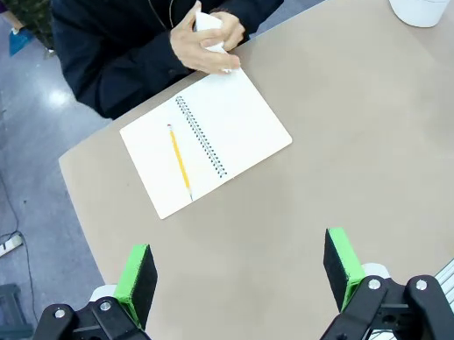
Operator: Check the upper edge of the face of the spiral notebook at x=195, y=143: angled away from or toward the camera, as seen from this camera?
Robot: away
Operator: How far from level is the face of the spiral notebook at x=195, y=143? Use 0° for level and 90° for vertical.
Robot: 0 degrees
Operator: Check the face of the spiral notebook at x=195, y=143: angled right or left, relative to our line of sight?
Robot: left
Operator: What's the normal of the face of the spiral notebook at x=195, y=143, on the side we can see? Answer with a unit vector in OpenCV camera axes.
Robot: x=-0.13, y=-0.24, z=-0.96
